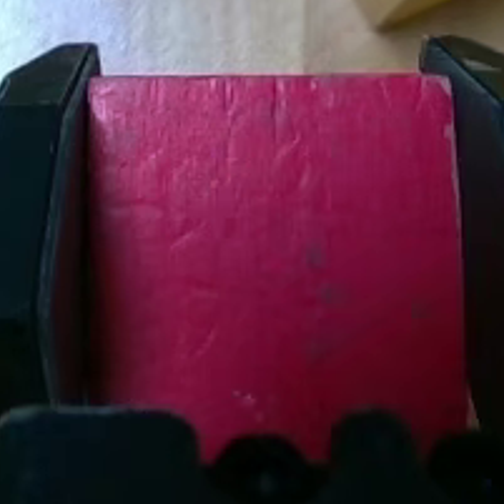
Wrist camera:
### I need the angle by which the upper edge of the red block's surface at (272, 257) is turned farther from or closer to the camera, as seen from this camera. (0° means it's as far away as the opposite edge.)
1° closer.

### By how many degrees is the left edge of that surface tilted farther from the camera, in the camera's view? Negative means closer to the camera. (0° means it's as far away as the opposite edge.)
-5

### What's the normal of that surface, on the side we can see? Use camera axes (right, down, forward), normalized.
[0.06, 0.01, -1.00]

